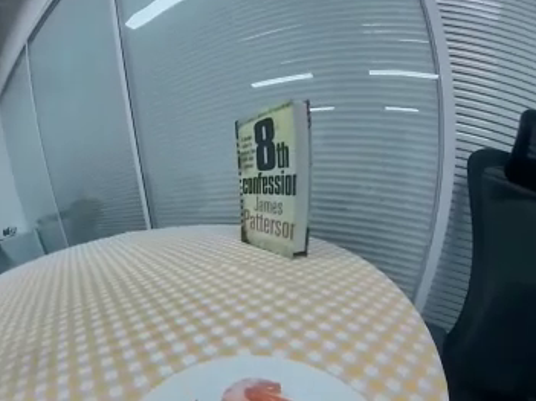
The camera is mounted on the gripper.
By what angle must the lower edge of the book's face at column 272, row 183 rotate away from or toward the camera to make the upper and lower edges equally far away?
turn it toward the camera by 1 degree

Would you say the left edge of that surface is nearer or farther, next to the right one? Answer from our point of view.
farther

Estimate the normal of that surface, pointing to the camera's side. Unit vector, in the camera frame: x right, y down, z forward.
(-0.79, 0.05, -0.61)

